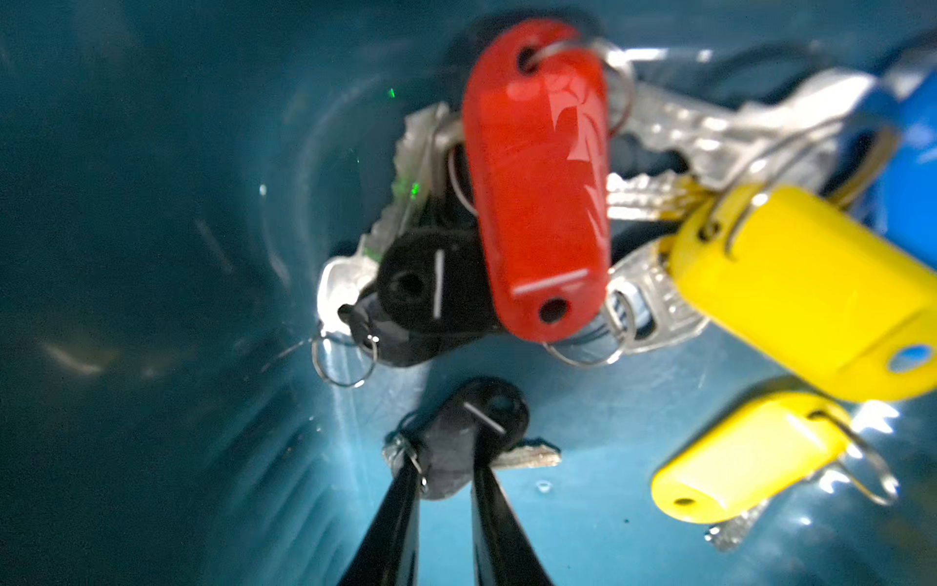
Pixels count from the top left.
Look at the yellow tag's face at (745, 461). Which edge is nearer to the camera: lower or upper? the upper edge
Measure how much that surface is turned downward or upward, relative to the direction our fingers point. 2° downward
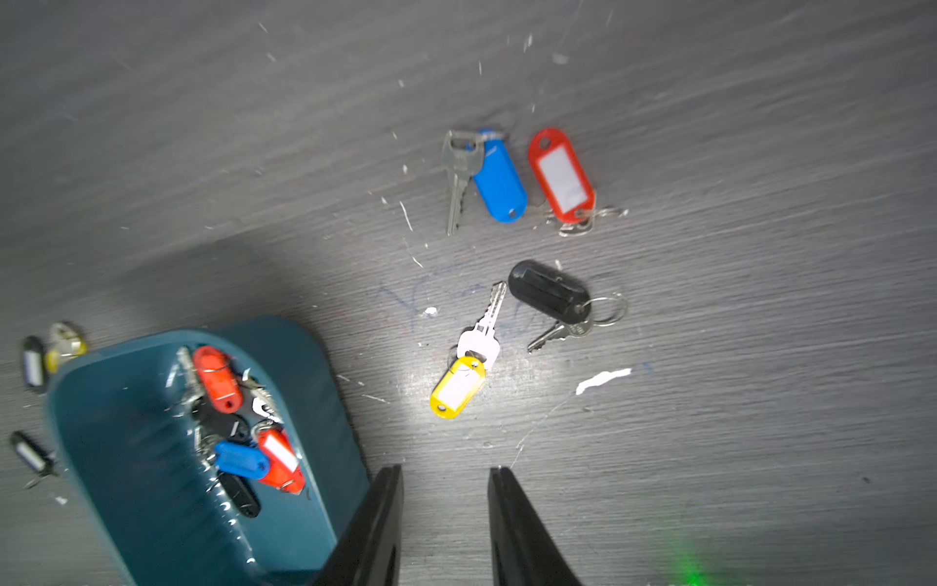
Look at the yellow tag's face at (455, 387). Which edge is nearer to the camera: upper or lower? the upper edge
